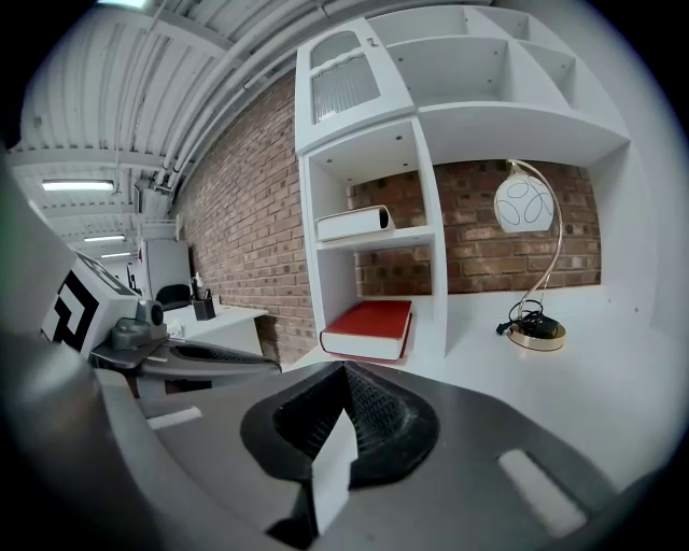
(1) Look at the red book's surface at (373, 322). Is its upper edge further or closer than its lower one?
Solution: further
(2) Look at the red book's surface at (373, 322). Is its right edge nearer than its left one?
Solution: yes
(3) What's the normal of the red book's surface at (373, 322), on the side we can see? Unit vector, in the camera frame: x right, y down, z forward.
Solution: x=-0.12, y=-0.99, z=-0.06
